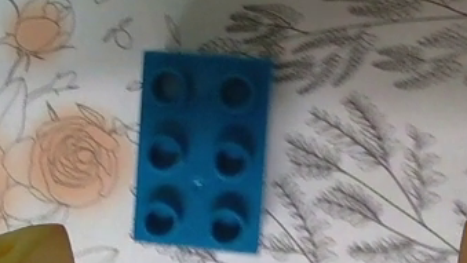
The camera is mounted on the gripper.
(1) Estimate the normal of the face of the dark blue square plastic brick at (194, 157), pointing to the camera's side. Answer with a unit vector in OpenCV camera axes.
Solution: (-0.13, 0.20, -0.97)
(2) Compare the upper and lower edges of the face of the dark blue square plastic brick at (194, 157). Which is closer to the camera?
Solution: the upper edge
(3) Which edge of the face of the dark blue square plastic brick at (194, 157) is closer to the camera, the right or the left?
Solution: the right edge
